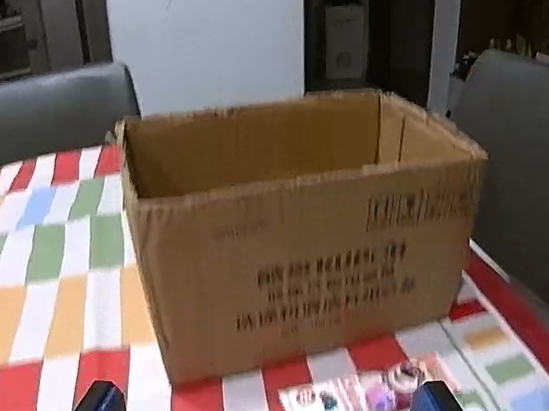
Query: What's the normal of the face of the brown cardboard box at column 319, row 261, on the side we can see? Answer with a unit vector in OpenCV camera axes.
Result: x=0.29, y=0.50, z=-0.82
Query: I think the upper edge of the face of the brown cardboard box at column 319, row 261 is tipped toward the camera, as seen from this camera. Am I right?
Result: Yes.
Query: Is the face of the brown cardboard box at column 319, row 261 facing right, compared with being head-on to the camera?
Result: Yes.
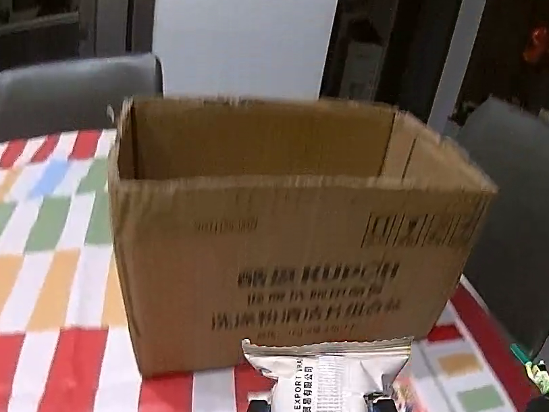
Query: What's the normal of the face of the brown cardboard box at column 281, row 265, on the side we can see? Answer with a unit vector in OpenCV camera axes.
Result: x=0.21, y=0.54, z=-0.82
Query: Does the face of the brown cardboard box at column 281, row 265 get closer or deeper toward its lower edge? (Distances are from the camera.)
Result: Deeper.
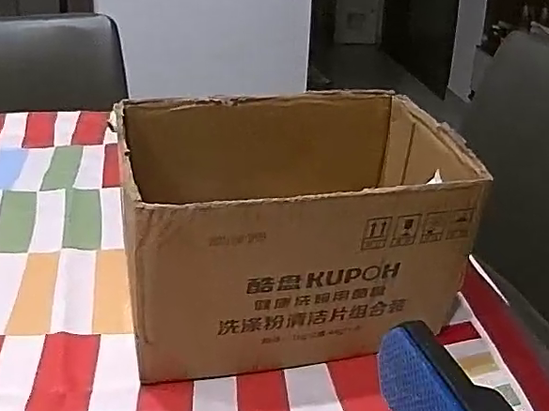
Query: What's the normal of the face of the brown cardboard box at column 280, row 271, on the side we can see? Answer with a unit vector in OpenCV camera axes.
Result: x=0.26, y=0.56, z=-0.79
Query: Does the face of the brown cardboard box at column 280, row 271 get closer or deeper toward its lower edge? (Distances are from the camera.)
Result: Deeper.
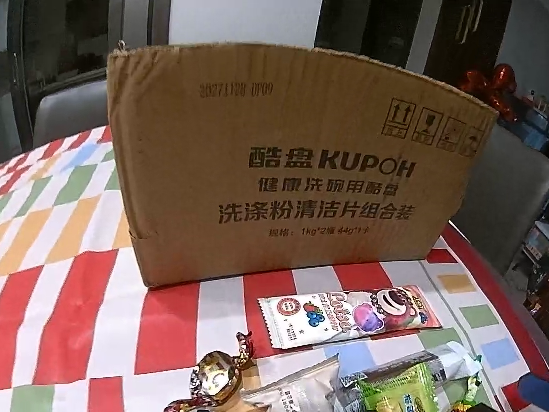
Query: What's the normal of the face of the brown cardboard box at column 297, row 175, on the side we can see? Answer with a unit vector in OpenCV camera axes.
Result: x=0.24, y=0.55, z=-0.80
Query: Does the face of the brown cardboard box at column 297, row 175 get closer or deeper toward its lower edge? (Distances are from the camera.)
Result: Deeper.
